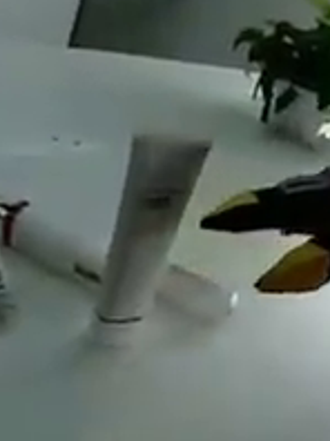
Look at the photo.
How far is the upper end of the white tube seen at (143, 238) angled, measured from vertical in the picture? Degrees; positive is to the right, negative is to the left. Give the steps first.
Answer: Ends: upper (176, 131); lower (109, 344)
Result: 17
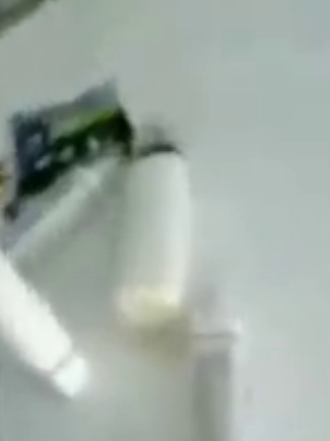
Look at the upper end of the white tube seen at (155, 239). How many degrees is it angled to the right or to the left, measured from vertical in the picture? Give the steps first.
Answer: Ends: upper (157, 149); lower (153, 329)
Result: 1° to the right
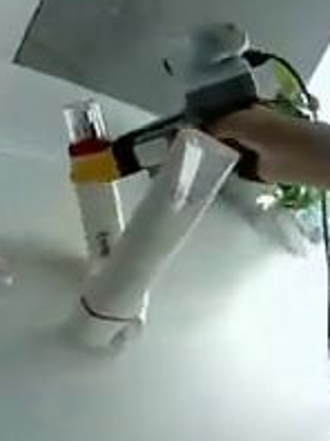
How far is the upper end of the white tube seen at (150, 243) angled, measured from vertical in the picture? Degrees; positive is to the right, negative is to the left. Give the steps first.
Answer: Ends: upper (211, 137); lower (84, 347)
Result: 31
